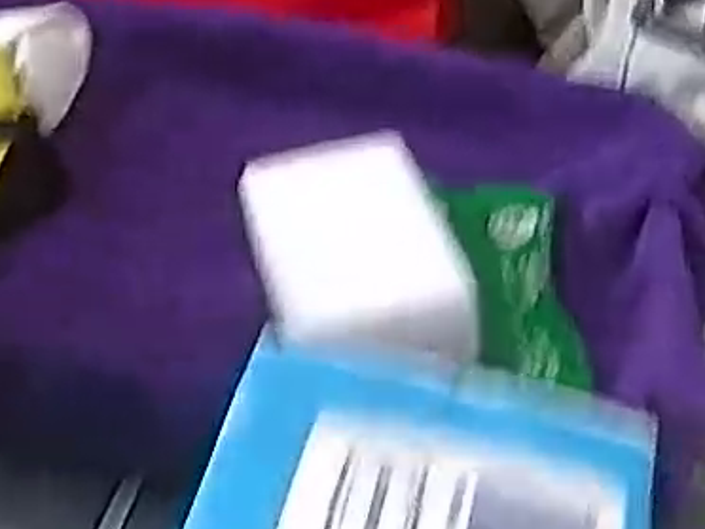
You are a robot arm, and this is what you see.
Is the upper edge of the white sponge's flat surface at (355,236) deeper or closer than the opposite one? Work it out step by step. Normal (right, down, forward): [-0.14, -0.77, -0.63]
Result: deeper
